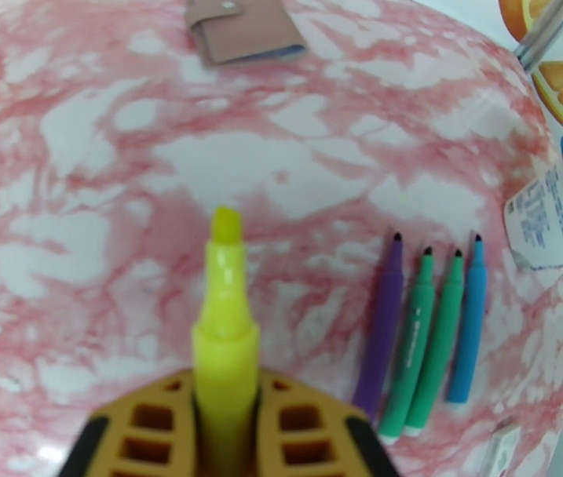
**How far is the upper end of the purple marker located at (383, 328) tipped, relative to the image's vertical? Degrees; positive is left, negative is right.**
-12

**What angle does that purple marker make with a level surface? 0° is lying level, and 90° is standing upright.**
1°

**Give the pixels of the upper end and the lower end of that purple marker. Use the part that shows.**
(397, 233) and (359, 420)

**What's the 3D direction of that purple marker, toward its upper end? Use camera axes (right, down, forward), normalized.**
(0.20, -0.94, 0.26)

